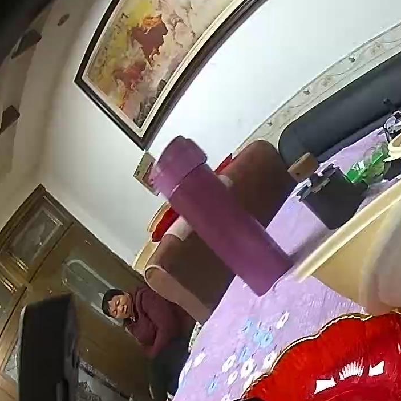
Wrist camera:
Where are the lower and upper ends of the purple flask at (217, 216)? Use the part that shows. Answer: (275, 283) and (162, 149)
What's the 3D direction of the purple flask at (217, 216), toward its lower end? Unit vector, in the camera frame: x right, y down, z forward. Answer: [0.66, 0.74, -0.09]
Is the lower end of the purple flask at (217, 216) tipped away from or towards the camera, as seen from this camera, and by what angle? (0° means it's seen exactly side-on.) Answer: towards by 1 deg
